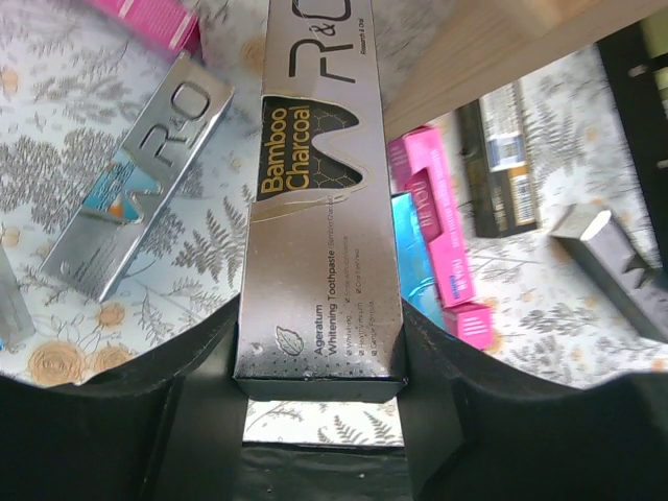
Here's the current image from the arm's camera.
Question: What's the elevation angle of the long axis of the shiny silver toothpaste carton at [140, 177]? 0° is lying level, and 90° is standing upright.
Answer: 1°

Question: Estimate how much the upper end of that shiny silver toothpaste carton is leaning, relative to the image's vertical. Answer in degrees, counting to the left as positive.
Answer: -32

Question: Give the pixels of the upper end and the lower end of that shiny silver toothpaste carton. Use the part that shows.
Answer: [207, 70] and [70, 288]

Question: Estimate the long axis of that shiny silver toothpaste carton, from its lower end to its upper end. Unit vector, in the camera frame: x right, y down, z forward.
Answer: [0.51, -0.86, 0.08]

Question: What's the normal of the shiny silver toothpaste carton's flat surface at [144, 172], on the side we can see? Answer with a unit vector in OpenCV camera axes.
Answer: [0.26, 0.06, -0.96]

